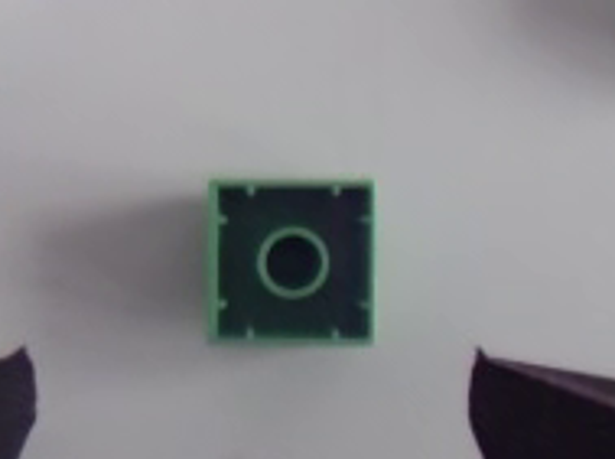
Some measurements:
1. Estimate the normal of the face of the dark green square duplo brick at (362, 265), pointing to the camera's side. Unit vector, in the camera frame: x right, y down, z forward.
[0.01, 0.02, -1.00]
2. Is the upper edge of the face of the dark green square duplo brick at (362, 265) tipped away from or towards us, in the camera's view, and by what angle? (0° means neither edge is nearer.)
4° towards
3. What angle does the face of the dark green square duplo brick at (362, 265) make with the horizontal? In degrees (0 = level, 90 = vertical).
3°
